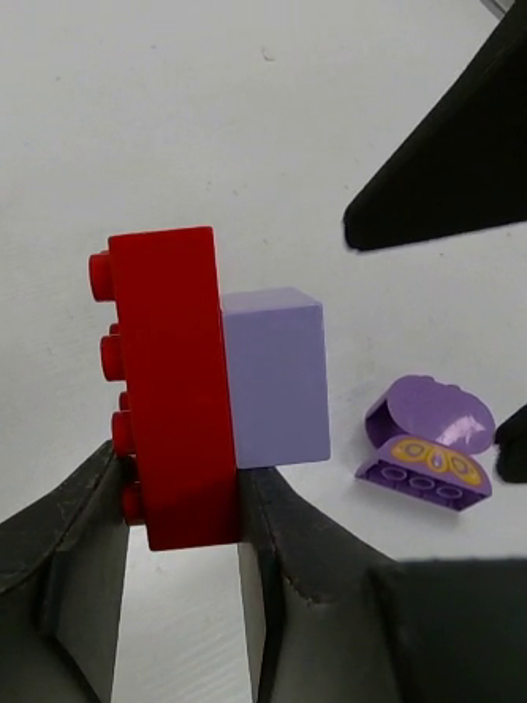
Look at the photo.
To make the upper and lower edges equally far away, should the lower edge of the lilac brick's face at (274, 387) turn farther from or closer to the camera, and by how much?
turn it 14 degrees closer to the camera
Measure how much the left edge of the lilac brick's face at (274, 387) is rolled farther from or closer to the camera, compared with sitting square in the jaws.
2 degrees closer
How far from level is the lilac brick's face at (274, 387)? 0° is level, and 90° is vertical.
42 degrees
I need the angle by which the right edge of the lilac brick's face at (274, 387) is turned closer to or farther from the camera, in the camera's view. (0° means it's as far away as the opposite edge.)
8 degrees farther
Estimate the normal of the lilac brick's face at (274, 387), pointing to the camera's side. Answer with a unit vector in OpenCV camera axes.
x=0.12, y=0.18, z=-0.98
